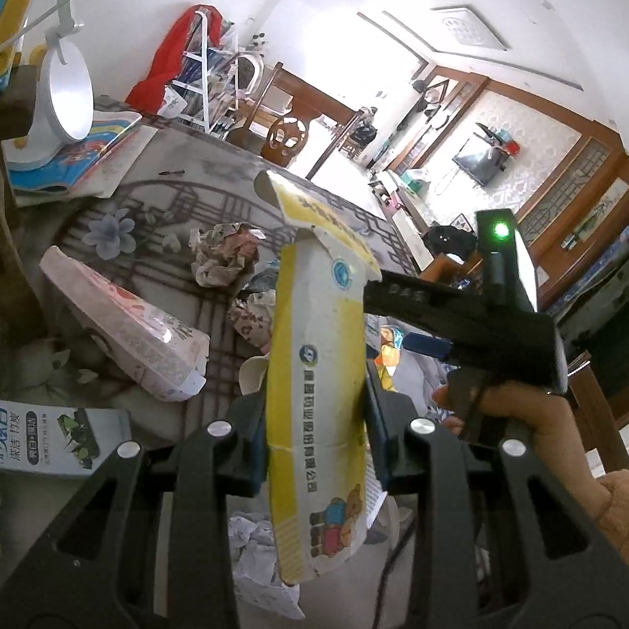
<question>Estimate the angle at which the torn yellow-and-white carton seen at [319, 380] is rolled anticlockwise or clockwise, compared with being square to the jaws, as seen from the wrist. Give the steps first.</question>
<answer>Ends: upper [321, 170]; lower [317, 584]
Axis, lower to upper (right, down, forward): x=0.02, y=-0.97, z=0.23
Fingers: x=0.01, y=-0.33, z=0.94
Result: 1° clockwise</answer>
